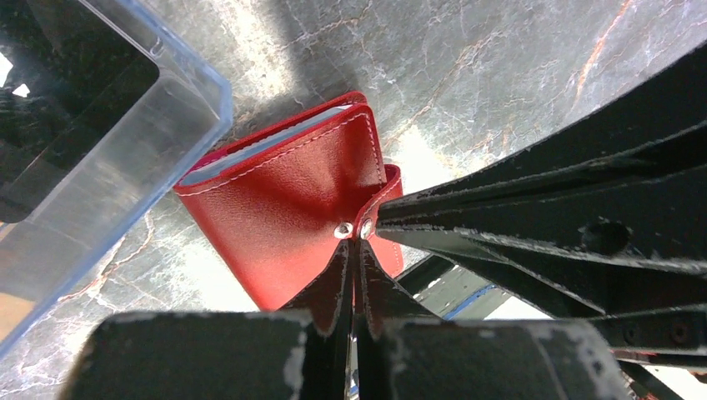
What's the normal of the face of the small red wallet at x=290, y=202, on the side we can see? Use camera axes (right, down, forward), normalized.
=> [0.45, 0.50, -0.74]
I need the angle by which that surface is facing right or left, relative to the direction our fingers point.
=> Right by 28 deg
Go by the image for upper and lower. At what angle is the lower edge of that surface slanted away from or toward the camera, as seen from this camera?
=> Away from the camera by 32 deg
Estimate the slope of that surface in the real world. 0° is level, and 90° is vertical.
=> 4 deg
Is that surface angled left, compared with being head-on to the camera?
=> Nope
